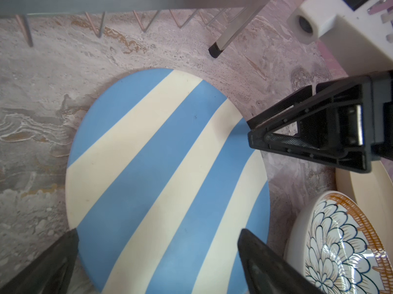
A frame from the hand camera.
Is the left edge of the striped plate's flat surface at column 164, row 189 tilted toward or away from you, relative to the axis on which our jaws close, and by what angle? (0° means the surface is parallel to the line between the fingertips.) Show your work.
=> Normal (right, down, forward): [0.62, -0.23, -0.75]
Line between the fingertips: [0.97, -0.01, 0.24]
Result: Toward me by 25 degrees
